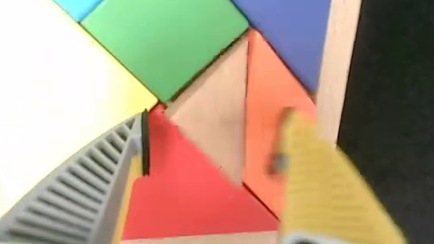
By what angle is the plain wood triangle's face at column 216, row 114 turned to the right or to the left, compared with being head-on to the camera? 17 degrees right
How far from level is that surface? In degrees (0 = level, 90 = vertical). 3 degrees
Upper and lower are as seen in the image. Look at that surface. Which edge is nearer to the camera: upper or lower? Upper
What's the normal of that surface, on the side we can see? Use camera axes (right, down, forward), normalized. [0.26, 0.44, -0.86]
